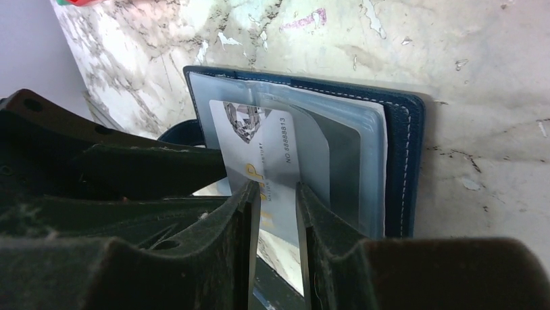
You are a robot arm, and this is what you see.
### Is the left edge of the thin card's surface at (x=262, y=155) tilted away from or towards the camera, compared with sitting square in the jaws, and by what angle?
37 degrees away from the camera

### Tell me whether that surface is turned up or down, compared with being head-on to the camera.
Down

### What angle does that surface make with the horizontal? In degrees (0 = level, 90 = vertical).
8 degrees

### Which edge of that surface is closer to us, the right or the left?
The right edge

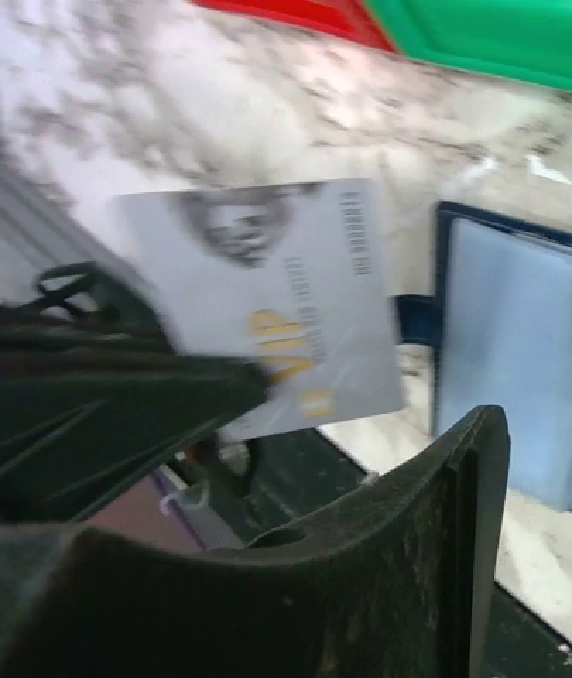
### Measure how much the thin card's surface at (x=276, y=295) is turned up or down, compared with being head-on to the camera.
38 degrees down

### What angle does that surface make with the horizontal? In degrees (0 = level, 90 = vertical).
58 degrees

